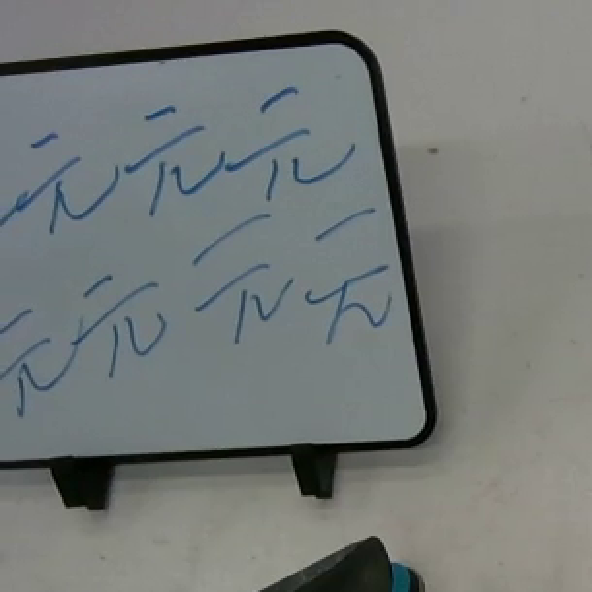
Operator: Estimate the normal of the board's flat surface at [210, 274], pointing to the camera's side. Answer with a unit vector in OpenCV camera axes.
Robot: [-0.43, 0.16, -0.89]
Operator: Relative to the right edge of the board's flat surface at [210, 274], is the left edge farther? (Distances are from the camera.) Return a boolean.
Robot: true
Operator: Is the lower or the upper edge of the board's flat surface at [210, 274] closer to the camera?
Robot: upper
